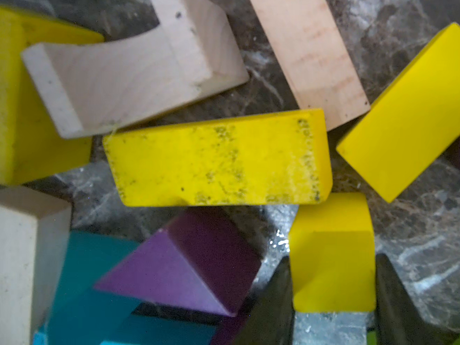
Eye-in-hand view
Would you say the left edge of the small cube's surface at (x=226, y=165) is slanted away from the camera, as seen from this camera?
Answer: yep
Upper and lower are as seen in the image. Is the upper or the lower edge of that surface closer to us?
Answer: upper
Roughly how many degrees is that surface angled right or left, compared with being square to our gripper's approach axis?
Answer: left by 11 deg
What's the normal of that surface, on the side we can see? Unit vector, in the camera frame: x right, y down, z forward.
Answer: (-0.55, 0.36, -0.75)
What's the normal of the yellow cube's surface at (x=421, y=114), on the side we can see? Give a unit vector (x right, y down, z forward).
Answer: (-0.45, 0.29, -0.84)
